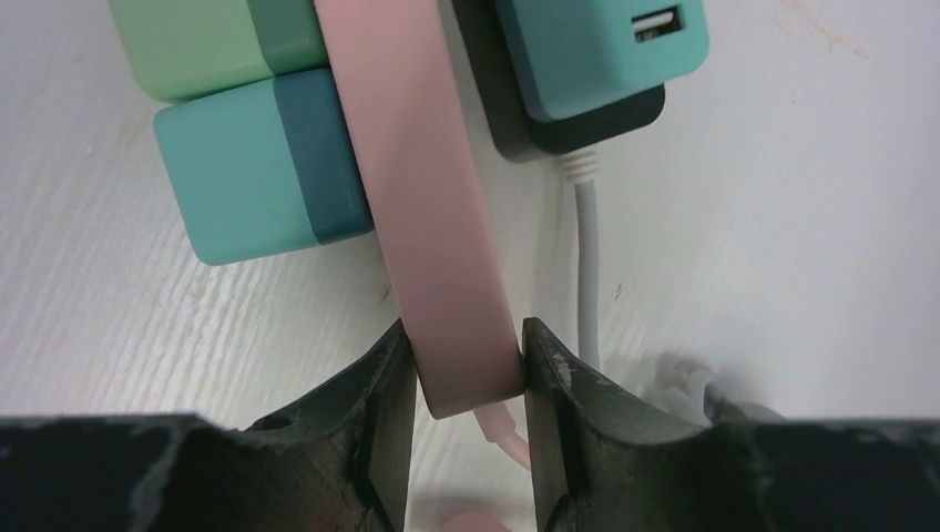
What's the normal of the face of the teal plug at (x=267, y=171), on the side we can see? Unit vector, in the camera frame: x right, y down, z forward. [0.02, 0.16, -0.99]
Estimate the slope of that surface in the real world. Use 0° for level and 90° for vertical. 13°
